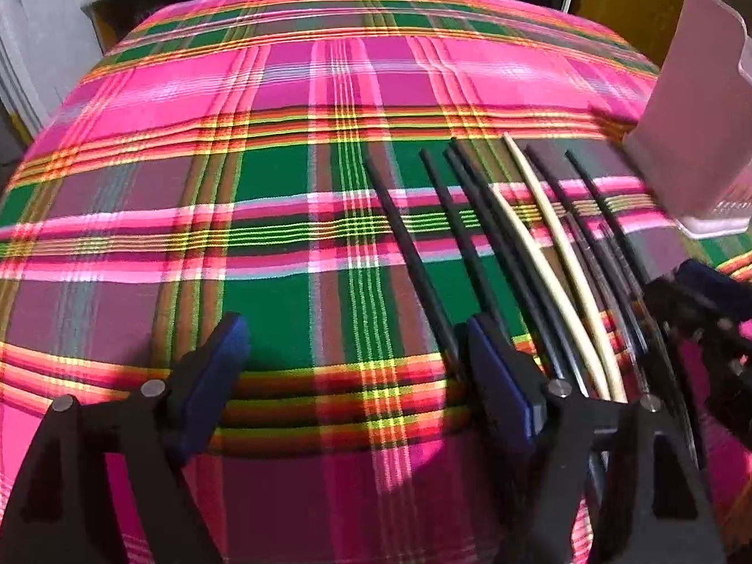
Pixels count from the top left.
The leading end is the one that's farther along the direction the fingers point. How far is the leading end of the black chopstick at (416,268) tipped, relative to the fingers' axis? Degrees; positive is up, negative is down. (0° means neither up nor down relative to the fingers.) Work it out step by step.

Ends: upper (366,158); lower (462,379)
Axis, lower to upper (right, down, forward): (-0.31, -0.86, 0.41)
Fingers: (-0.06, -0.42, 0.91)
Result: 39

